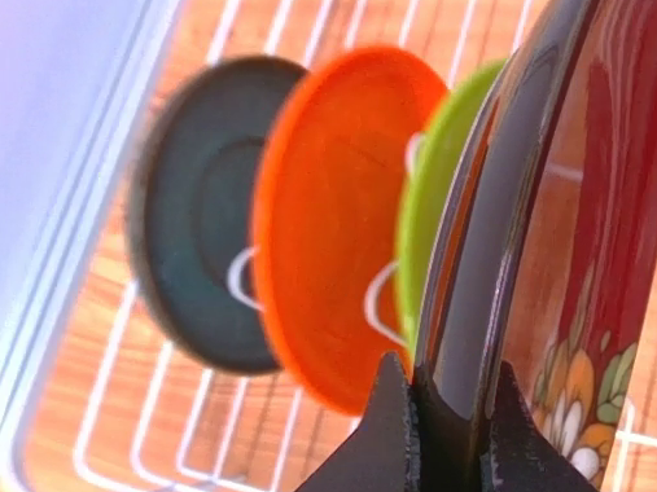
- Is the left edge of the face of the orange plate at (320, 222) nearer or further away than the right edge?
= Nearer.
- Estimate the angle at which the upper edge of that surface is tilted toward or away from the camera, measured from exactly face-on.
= 5° toward the camera.
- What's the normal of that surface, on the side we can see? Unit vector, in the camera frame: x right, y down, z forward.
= (0.73, 0.08, -0.68)
